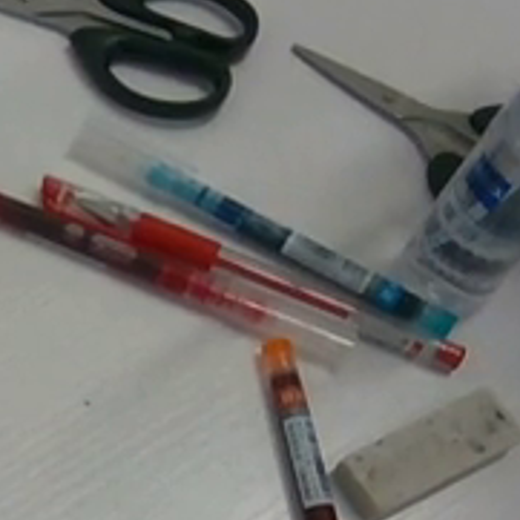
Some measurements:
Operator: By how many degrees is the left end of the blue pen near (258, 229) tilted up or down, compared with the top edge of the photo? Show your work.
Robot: Ends: left (78, 136); right (451, 329)
Result: Up by 27 degrees
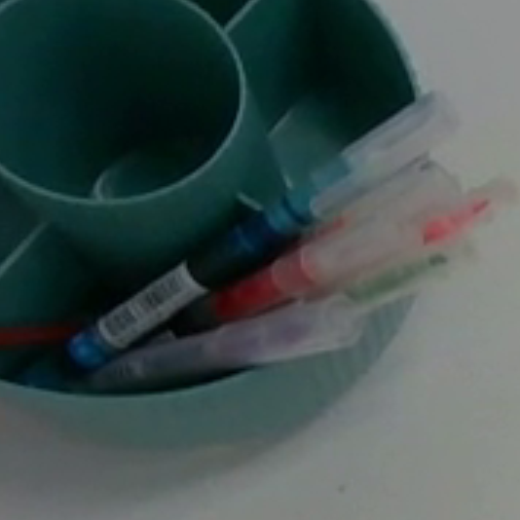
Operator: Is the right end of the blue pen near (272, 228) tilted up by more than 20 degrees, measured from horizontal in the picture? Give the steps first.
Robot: Ends: right (451, 107); left (73, 362)
Result: Yes
